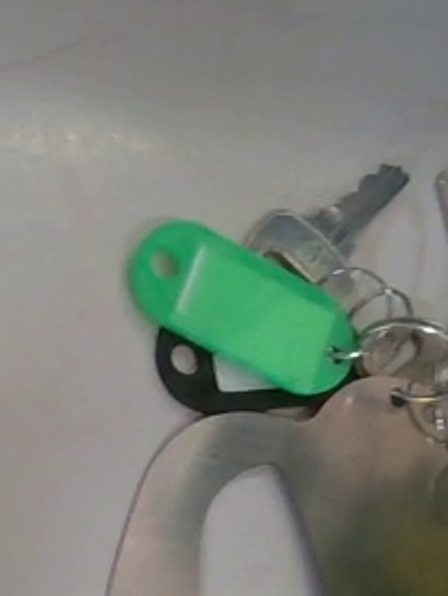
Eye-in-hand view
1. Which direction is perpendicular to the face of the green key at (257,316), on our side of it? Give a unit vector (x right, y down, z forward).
(0.43, -0.28, -0.86)
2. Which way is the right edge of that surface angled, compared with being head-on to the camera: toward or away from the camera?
away
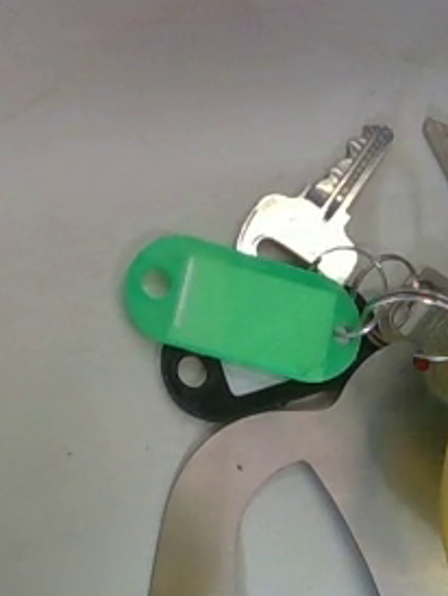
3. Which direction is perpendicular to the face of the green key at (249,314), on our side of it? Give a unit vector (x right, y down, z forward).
(0.26, -0.15, -0.95)
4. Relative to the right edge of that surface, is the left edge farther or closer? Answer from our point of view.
closer
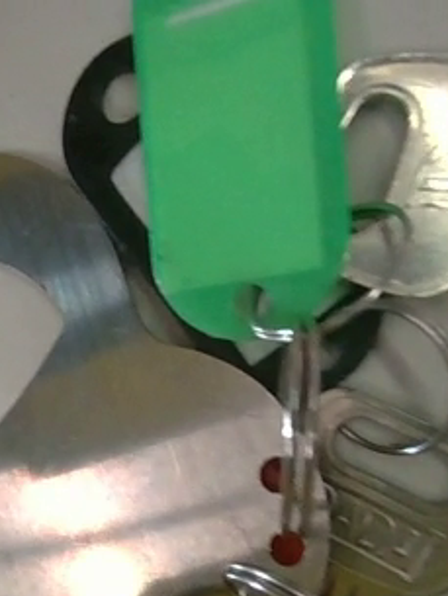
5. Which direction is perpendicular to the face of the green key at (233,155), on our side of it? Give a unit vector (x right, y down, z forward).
(-0.35, -0.10, -0.93)
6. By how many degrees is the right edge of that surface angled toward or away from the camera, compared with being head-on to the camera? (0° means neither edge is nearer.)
toward by 21 degrees
